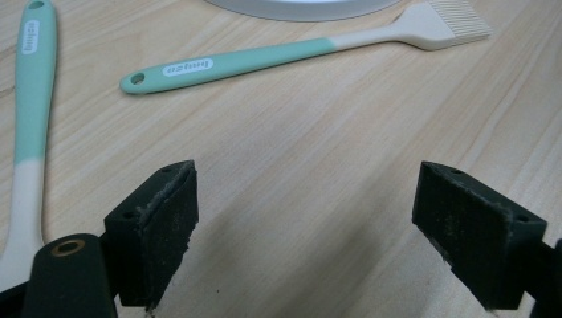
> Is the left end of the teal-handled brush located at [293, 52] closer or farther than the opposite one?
Closer
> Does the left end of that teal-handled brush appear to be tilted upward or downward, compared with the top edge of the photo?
Down
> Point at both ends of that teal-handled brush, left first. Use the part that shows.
[120, 86] and [491, 14]
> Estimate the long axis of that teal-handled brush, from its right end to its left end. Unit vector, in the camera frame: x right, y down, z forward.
[-0.96, 0.24, -0.16]
